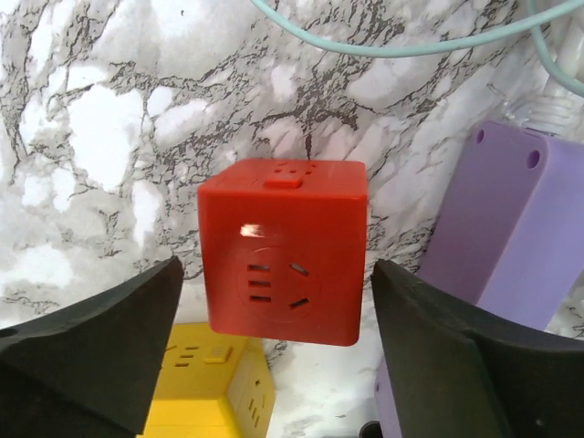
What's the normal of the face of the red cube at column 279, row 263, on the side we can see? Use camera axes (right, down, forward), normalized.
[-0.18, 0.35, -0.92]
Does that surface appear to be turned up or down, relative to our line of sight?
Down
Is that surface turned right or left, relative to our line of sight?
Left
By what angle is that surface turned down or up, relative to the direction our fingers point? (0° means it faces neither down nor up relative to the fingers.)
Up by 29°
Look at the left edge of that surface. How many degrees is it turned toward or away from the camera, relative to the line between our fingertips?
Away from the camera by 10°
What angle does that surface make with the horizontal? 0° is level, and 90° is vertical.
1°
